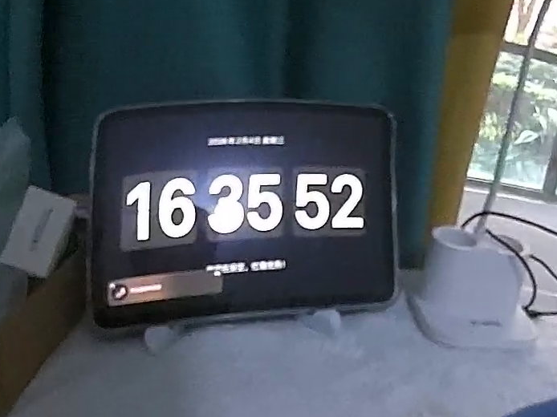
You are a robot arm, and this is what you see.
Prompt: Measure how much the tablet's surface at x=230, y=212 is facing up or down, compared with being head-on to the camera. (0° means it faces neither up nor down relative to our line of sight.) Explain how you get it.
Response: Normal (right, down, forward): [0.16, -0.21, -0.96]
Result: 12° up

